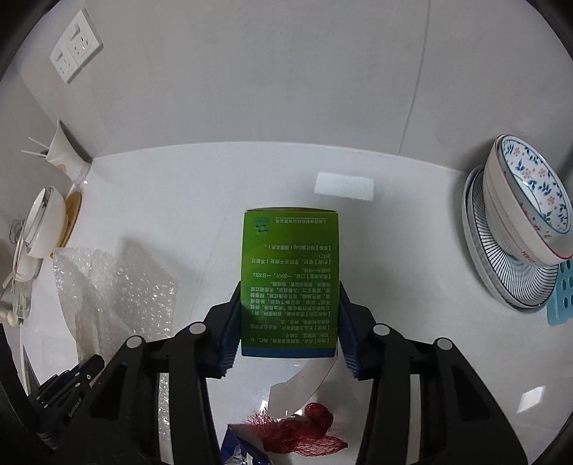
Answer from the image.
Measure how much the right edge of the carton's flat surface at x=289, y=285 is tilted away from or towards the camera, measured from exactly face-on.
towards by 1 deg
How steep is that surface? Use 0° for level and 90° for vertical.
16 deg
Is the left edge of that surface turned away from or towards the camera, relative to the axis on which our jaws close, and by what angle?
away by 1 deg
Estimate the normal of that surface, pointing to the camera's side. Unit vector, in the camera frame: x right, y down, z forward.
x=-0.03, y=-0.18, z=-0.98
